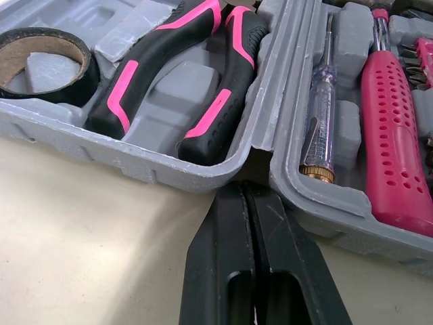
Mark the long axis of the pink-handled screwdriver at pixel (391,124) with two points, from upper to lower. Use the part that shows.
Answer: (374,9) and (405,235)
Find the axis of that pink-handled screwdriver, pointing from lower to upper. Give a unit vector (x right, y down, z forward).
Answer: (0.27, -0.78, 0.56)
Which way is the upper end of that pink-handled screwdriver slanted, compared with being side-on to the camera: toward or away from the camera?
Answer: Away
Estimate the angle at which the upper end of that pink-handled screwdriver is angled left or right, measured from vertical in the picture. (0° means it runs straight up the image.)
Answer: 8° left
